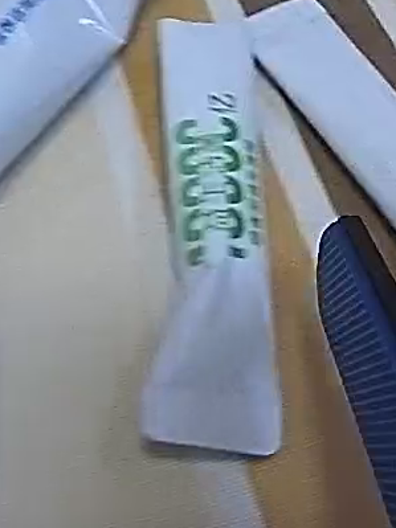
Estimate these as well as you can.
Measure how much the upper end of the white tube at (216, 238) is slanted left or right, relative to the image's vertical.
0°.
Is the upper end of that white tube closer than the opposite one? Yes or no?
No.
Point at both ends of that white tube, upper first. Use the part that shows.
(213, 19) and (214, 456)
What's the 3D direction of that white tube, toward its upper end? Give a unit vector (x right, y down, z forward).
(0.00, -0.97, 0.23)
